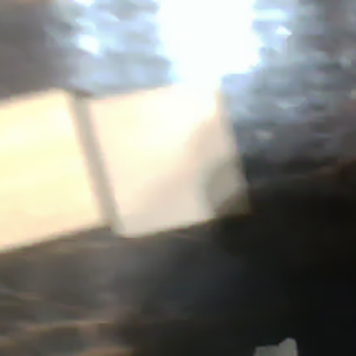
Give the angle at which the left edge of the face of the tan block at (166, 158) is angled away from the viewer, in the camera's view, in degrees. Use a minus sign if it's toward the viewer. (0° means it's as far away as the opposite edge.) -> 4
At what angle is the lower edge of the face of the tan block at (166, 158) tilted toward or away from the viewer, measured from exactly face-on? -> away from the viewer by 6°
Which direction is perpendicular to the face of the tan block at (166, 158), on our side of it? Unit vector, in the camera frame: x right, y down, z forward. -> [-0.06, 0.13, -0.99]
